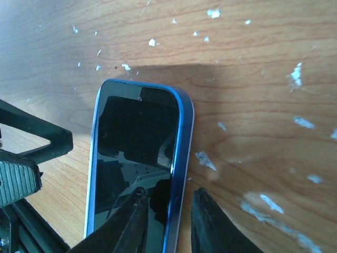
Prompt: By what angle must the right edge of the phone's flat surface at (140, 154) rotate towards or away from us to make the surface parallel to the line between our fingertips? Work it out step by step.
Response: Normal (right, down, forward): (-0.61, 0.06, -0.79)
Line between the fingertips: (1.00, -0.01, -0.02)
Result: Turn it away from us by 37 deg.

